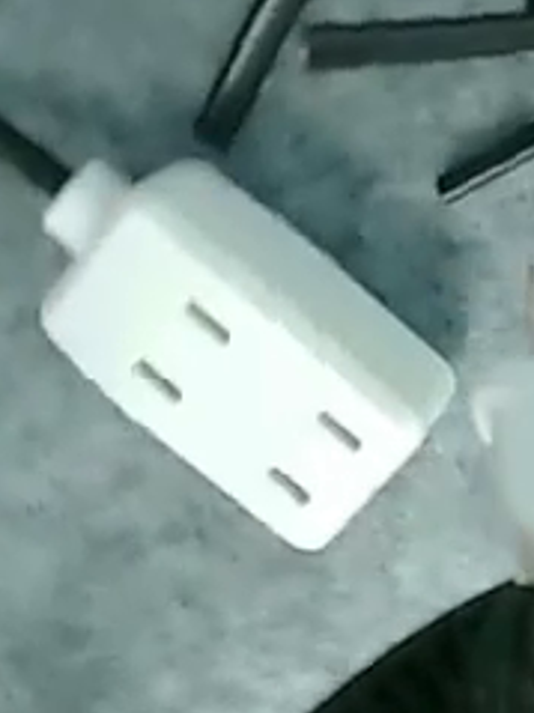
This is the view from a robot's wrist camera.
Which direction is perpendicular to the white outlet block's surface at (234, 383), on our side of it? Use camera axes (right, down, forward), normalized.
x=-0.34, y=0.38, z=-0.86
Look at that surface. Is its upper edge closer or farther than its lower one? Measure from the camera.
closer
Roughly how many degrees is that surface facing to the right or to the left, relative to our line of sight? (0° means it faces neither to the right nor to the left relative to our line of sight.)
23° left
